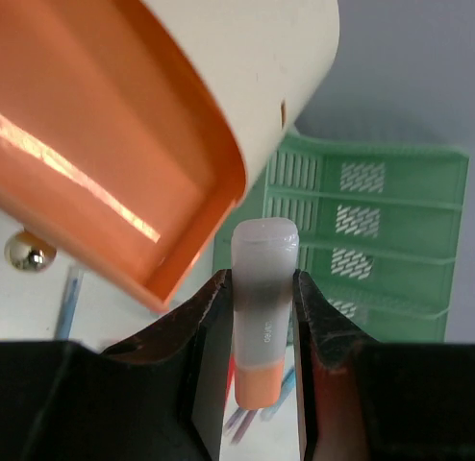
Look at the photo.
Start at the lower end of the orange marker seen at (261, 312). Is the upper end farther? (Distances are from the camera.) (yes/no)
No
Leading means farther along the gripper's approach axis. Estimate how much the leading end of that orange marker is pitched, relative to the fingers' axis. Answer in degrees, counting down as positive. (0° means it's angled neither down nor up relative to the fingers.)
-73
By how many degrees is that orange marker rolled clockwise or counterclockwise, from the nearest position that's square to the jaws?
Clockwise by 4°
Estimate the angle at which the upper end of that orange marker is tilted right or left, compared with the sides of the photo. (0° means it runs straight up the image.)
Right by 3°
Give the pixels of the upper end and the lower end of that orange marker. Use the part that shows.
(266, 217) and (256, 417)
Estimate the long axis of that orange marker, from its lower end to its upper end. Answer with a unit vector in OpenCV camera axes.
(0.00, -0.84, -0.55)
